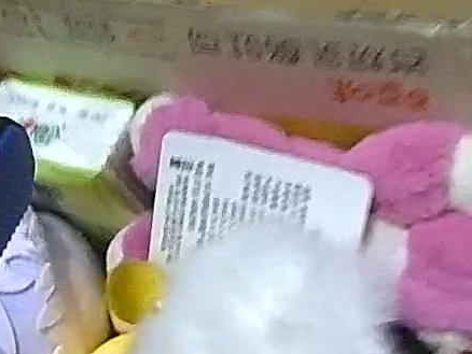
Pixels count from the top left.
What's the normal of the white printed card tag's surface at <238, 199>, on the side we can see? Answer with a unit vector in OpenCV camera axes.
(-0.28, 0.07, -0.96)
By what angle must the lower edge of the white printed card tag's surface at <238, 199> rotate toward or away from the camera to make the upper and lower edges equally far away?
turn it 6° toward the camera
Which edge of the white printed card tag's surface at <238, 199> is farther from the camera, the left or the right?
the left edge
